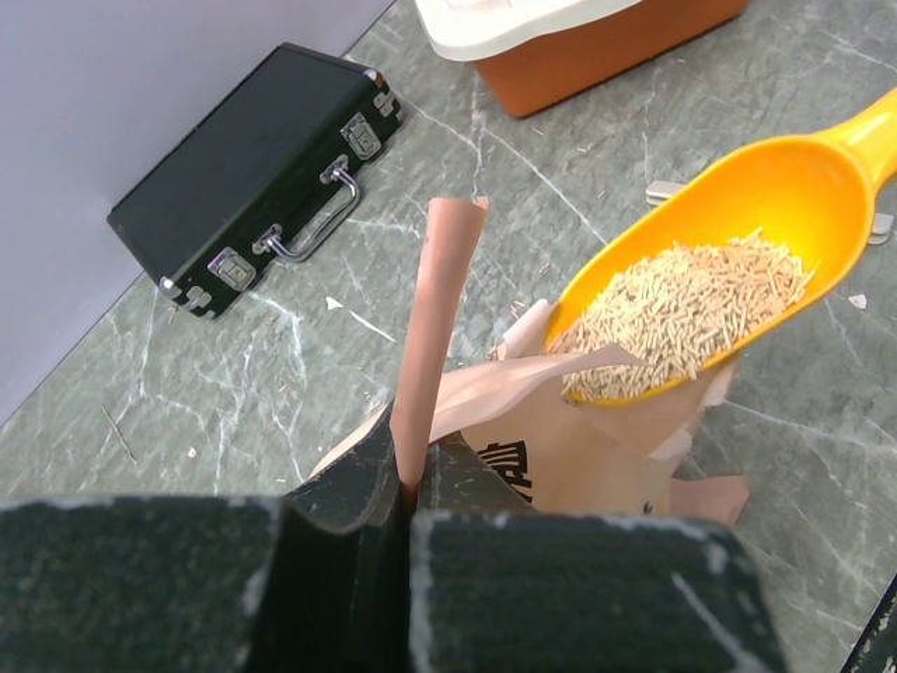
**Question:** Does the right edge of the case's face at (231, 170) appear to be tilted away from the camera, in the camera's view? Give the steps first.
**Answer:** Normal (right, down, forward): [-0.38, -0.46, -0.80]
Result: No.

